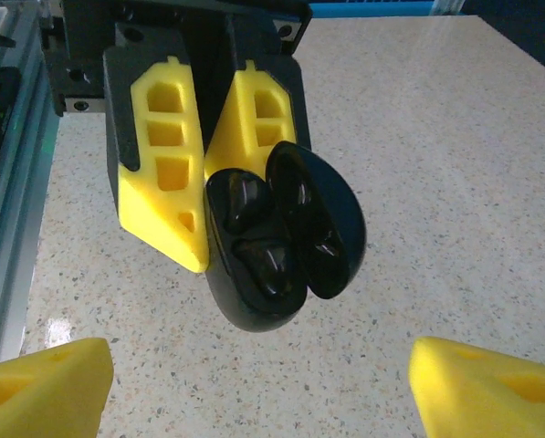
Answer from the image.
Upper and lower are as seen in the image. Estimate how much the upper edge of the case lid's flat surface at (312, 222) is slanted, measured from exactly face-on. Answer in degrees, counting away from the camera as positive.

-8

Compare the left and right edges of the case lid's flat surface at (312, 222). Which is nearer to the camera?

right

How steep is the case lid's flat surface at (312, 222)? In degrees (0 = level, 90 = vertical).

74°

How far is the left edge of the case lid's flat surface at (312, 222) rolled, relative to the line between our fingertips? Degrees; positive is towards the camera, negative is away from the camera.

-59

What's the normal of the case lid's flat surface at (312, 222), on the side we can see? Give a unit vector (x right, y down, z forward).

[-0.84, 0.08, -0.54]

